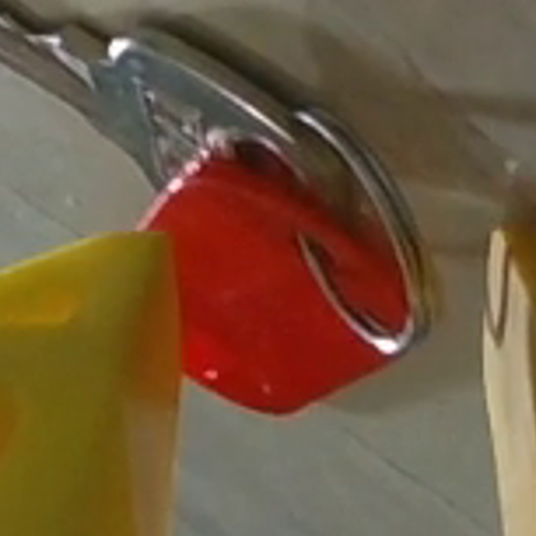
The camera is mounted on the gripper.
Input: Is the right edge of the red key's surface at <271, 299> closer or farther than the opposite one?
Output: Closer.
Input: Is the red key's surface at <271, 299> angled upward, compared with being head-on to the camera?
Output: No.
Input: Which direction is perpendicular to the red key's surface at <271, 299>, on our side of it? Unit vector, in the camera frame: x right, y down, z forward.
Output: (-0.42, 0.76, -0.49)
